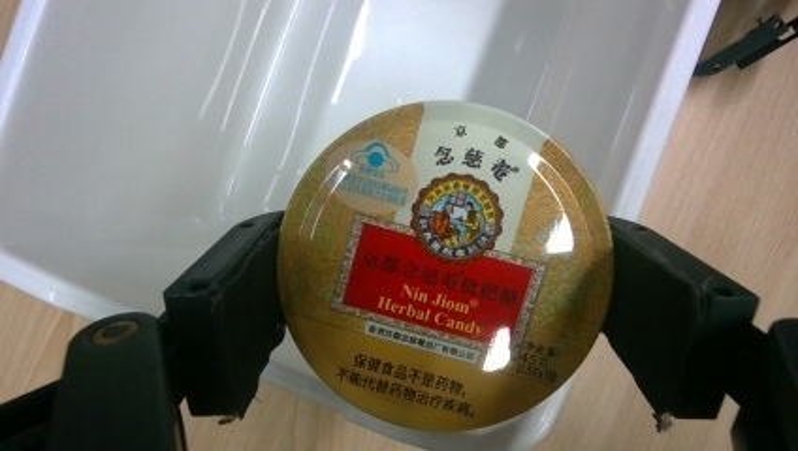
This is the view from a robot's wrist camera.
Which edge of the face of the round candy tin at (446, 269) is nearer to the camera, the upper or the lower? upper
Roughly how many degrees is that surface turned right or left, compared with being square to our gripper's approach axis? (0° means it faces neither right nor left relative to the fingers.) left by 2°
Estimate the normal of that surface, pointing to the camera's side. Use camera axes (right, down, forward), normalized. (-0.04, 0.09, -1.00)
